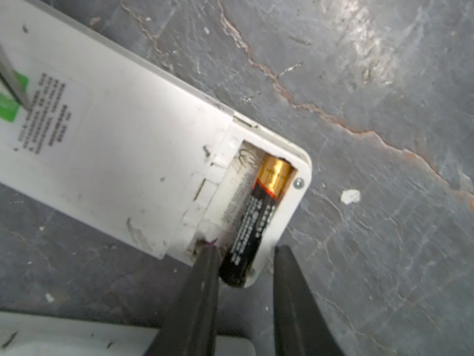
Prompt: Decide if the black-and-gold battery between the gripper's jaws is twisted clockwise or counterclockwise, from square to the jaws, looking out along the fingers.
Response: Clockwise.

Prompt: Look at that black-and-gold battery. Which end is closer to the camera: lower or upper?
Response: The upper end.

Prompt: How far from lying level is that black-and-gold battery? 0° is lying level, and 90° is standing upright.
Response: 8 degrees.

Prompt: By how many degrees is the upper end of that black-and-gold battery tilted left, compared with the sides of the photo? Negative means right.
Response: -22

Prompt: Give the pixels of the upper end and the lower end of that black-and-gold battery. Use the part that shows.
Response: (280,158) and (228,284)

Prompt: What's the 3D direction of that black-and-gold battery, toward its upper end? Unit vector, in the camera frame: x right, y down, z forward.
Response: [0.41, -0.89, -0.20]

